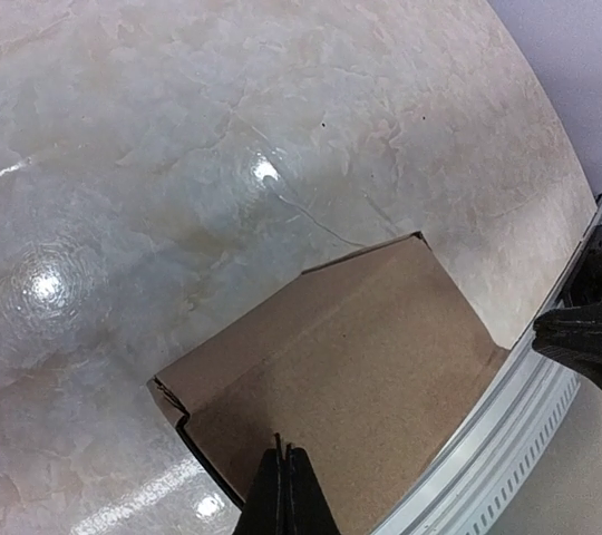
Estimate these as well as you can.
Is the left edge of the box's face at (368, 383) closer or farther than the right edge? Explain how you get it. Normal (right, down, forward): [0.32, -0.40, -0.86]
Result: closer
